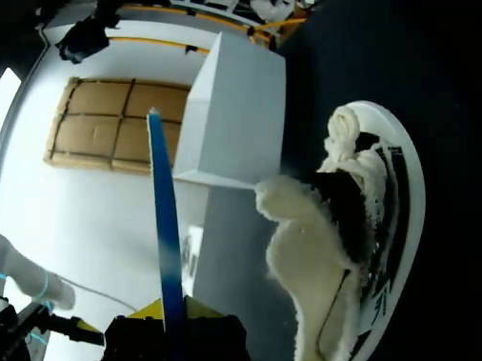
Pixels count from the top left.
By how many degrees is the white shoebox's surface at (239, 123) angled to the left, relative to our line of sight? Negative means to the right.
-26
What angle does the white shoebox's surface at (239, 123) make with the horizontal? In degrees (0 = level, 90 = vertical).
89 degrees
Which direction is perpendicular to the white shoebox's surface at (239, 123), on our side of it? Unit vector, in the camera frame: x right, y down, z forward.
(0.43, 0.01, -0.90)
